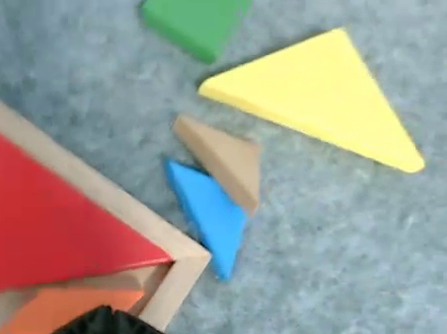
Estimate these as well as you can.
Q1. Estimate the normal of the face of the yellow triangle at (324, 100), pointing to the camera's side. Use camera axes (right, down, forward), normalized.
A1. [0.31, -0.34, -0.89]

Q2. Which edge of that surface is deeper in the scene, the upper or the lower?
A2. the upper edge

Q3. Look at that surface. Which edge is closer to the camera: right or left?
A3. the left edge

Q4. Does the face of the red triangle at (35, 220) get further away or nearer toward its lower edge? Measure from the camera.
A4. nearer

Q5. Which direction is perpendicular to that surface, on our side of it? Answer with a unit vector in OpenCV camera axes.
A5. [0.31, -0.35, -0.88]

